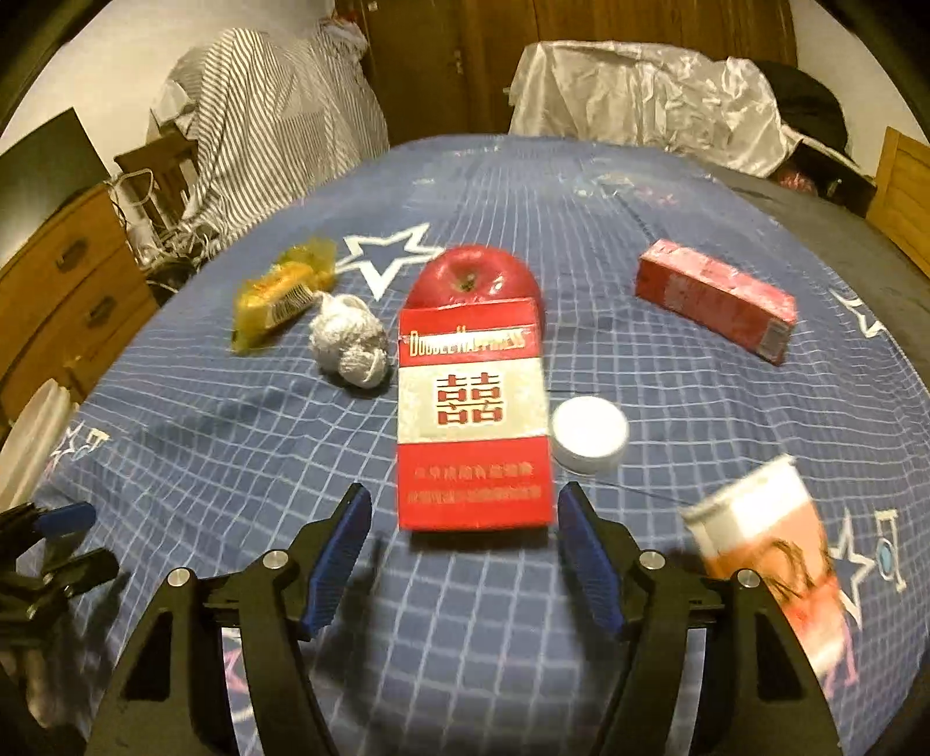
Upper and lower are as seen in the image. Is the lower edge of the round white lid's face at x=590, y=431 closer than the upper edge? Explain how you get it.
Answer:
Normal (right, down, forward): (-0.09, -0.71, -0.70)
Result: Yes
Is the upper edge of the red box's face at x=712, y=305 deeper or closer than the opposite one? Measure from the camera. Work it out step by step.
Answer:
Normal (right, down, forward): (-0.68, 0.42, -0.60)
Result: Closer
